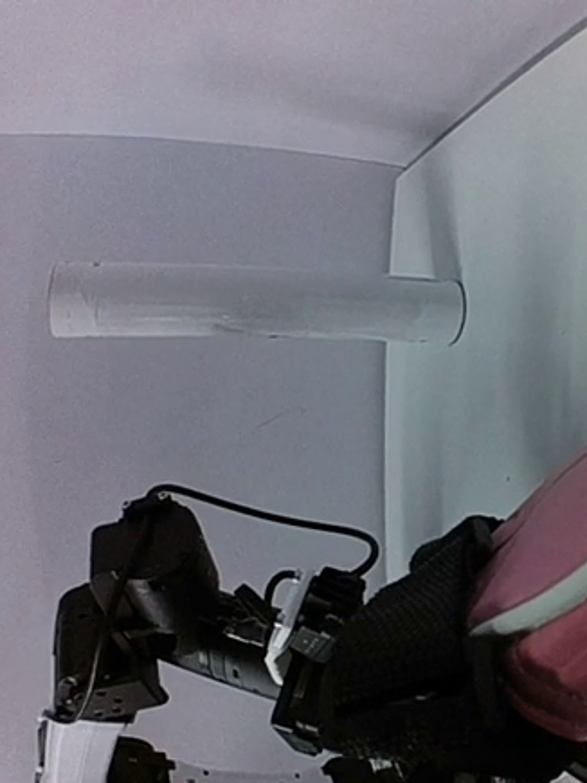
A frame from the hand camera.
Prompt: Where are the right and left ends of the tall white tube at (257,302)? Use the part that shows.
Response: (464,311) and (48,302)

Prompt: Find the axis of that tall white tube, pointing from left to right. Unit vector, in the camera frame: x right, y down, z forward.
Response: x=0.99, y=-0.01, z=0.17

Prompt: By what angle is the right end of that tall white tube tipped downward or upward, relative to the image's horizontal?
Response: 1° downward

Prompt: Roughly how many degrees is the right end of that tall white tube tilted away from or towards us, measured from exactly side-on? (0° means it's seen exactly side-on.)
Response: 7° away from us

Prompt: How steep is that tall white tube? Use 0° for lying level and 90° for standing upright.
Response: 89°

